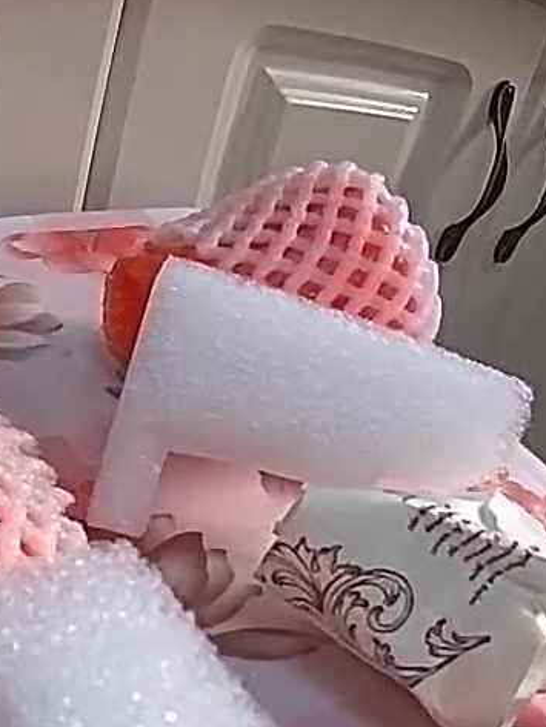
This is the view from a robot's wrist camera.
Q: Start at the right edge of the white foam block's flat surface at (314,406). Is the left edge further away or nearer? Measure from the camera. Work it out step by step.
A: Normal (right, down, forward): (0.23, -0.02, -0.97)
Result: nearer
